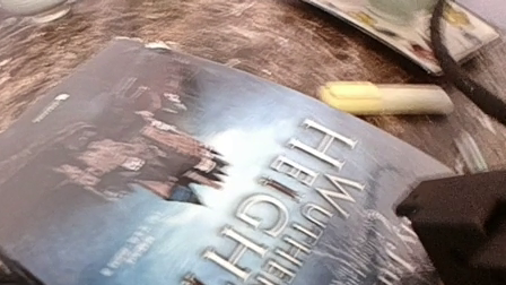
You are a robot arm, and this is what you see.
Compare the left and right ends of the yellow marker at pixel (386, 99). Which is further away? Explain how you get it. Ends: right (453, 102); left (319, 98)
Axis, left to right (right, down, forward): (0.96, -0.10, 0.25)
Result: Right.
